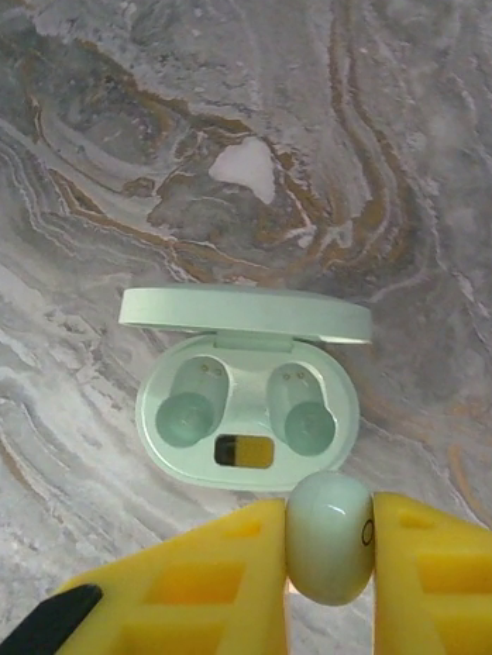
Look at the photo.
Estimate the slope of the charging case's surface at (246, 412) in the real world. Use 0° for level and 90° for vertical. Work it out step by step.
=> Normal (right, down, forward): [-0.12, -0.12, -0.99]
Up: [-0.11, -0.08, -0.99]
Result: 2 deg.
